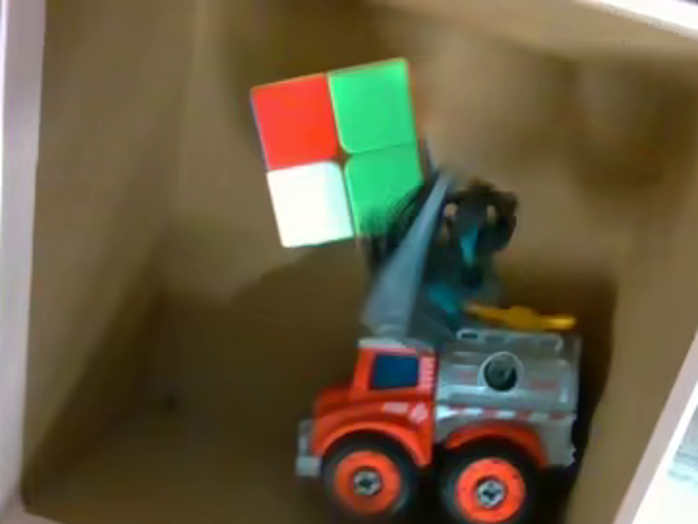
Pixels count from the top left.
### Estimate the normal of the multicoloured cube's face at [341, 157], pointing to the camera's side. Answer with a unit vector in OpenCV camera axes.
x=-0.13, y=0.18, z=-0.98

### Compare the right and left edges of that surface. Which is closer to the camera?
Right

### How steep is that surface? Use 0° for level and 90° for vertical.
2 deg

